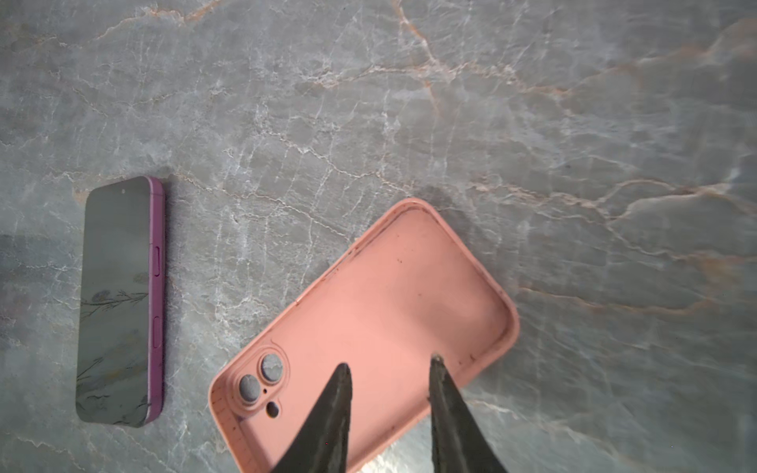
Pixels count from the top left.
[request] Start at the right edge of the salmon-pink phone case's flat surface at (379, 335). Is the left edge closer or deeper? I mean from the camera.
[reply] Deeper.
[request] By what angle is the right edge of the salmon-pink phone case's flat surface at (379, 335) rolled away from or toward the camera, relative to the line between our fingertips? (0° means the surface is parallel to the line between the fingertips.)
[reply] Toward the camera by 17 degrees.
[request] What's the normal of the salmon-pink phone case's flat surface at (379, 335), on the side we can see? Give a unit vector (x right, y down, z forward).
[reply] x=-0.32, y=-0.09, z=-0.94
